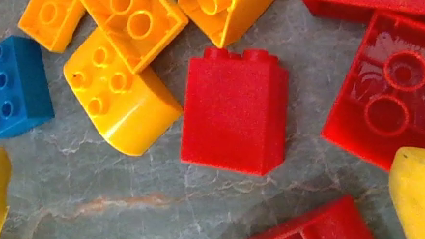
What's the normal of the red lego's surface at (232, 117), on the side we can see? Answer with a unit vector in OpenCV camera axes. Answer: (-0.37, 0.06, -0.93)
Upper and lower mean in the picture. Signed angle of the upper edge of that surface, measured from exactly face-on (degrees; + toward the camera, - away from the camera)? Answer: 3
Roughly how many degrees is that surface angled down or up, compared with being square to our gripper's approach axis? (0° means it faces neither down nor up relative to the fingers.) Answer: 37 degrees up
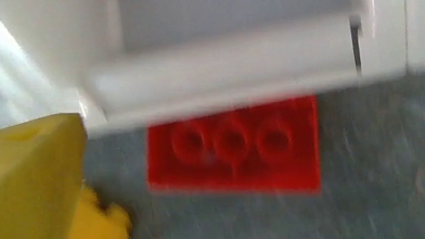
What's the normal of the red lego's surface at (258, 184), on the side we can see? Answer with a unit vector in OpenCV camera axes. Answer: (-0.29, 0.16, -0.94)
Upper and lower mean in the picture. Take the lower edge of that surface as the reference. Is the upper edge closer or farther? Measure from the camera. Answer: closer
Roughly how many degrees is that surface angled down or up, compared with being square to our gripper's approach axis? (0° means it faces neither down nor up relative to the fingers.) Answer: 35 degrees up
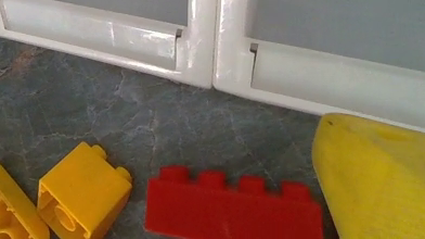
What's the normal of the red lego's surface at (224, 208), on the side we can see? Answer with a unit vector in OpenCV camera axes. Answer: (-0.11, -0.11, -0.99)
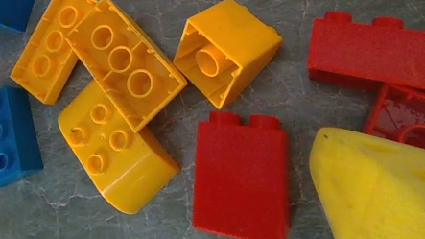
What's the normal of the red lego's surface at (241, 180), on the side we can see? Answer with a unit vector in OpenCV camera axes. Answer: (-0.20, -0.02, -0.98)
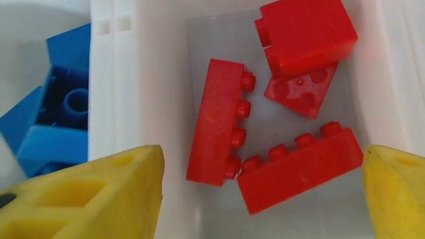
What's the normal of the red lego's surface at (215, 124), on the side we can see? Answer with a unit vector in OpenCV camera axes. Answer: (-0.20, -0.03, -0.98)
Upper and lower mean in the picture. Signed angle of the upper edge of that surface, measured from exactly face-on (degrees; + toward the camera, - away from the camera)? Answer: -1
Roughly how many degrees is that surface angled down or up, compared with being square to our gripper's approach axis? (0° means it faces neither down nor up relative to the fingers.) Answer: 41 degrees up
